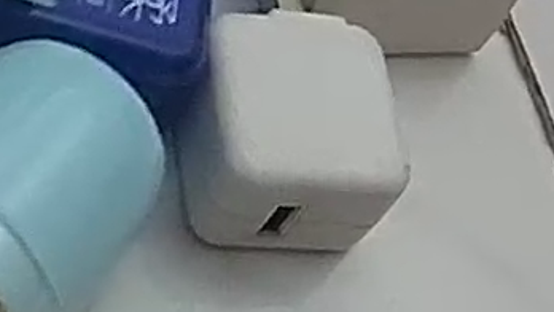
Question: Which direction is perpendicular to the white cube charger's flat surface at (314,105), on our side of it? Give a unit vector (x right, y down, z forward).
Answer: [0.38, -0.49, -0.78]

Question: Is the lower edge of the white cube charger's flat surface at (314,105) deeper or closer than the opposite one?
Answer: closer

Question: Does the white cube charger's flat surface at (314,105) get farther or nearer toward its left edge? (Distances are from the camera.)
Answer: nearer

